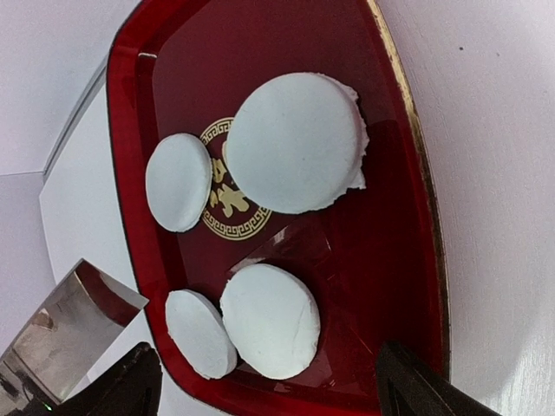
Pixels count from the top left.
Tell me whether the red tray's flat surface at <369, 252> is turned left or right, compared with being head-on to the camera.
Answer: Left.
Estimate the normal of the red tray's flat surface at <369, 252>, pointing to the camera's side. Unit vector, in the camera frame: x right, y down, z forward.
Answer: (-0.56, 0.07, -0.83)
